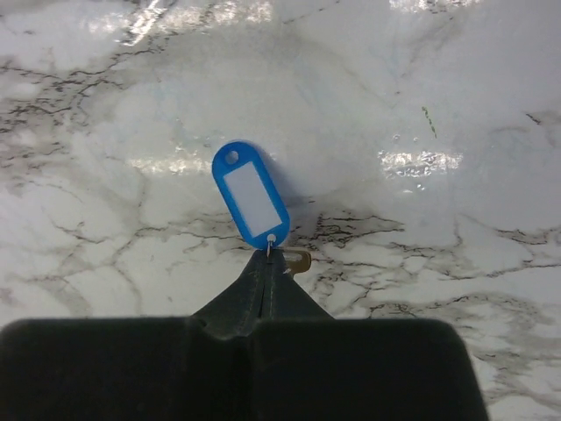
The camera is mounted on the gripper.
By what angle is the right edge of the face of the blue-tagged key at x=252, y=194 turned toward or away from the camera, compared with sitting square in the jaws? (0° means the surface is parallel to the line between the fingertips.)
toward the camera by 3°
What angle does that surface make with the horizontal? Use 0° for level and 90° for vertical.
26°
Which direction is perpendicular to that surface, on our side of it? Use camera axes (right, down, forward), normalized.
[-0.07, 0.02, -1.00]
